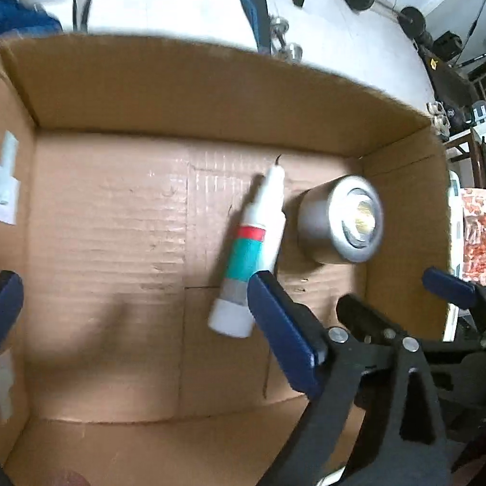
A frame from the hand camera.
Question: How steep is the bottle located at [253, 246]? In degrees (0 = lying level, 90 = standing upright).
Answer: 1 deg

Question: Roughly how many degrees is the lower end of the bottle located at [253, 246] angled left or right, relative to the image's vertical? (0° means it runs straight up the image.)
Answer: 20 deg left

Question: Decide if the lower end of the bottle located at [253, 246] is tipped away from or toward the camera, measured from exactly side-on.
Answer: Toward

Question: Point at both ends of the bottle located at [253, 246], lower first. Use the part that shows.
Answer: [216, 331] and [281, 157]

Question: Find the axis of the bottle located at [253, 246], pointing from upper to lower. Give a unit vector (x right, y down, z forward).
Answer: (-0.35, 0.92, -0.20)

